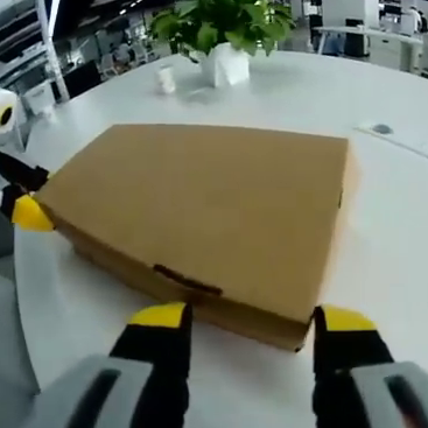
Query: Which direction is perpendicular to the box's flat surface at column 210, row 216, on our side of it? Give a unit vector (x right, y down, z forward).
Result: (-0.24, -0.68, -0.70)
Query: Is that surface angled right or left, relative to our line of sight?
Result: left
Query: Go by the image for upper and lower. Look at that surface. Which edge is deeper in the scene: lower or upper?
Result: upper
